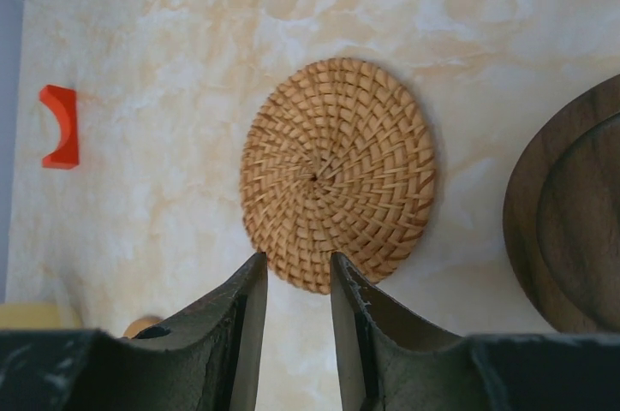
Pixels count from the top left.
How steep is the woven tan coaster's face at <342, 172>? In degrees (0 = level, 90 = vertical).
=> 1 deg
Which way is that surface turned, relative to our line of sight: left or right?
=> left
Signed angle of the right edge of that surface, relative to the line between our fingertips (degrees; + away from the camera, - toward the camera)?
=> -38
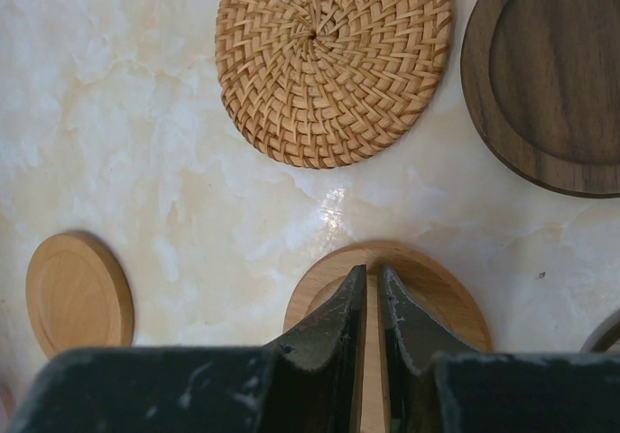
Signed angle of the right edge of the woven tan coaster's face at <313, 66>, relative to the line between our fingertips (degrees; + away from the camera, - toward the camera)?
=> -22
